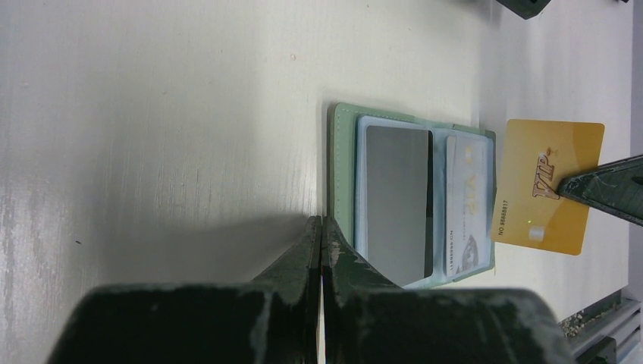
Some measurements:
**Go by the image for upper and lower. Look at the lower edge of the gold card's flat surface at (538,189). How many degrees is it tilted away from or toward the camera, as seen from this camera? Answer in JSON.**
{"direction": "away", "degrees": 6}

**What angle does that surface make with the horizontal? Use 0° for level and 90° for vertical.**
63°

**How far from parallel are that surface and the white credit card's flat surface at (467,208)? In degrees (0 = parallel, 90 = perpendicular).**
67°

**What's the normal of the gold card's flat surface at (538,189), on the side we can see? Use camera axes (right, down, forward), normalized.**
(-0.46, 0.08, -0.89)

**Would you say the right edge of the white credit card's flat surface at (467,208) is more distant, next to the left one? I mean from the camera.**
yes

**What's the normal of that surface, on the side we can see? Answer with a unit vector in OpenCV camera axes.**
(0.64, 0.02, -0.77)

